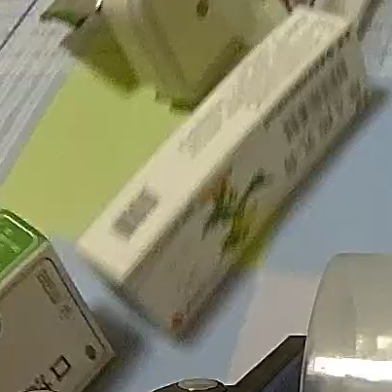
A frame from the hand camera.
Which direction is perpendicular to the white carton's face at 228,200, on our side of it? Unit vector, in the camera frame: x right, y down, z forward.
x=0.63, y=0.34, z=-0.70
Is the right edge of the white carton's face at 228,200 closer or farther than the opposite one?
Farther.
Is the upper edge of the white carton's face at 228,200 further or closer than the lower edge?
Closer.
